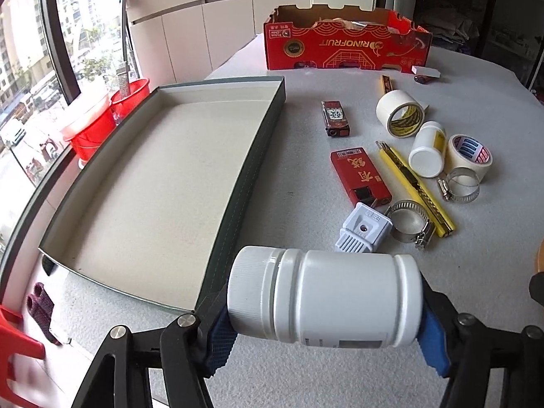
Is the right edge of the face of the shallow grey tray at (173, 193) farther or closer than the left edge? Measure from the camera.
closer
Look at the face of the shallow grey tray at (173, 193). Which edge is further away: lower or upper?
upper
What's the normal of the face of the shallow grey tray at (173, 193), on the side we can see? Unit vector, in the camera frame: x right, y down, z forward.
(-0.11, -0.63, -0.77)
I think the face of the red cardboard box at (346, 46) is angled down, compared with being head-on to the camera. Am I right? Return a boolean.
true
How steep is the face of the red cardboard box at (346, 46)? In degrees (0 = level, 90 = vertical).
90°
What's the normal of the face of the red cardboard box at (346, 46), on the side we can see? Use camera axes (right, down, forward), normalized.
(-0.05, 0.80, -0.60)
